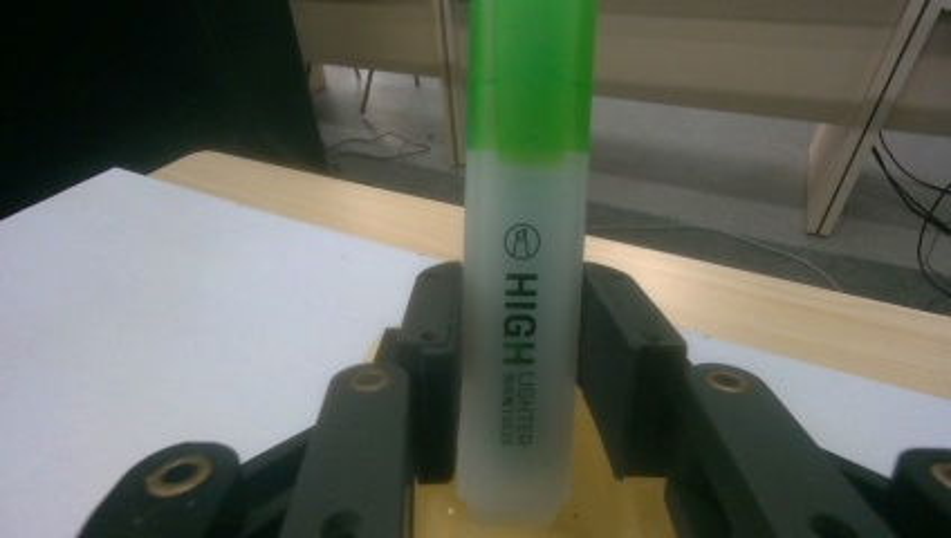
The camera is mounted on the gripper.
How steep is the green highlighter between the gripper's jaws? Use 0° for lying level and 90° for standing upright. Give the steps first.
Ends: lower <514, 524>; upper <527, 0>
Axis, upper to lower (right, down, forward): (-0.01, 0.98, 0.18)
Up: (-0.05, -0.76, -0.65)
Result: 60°

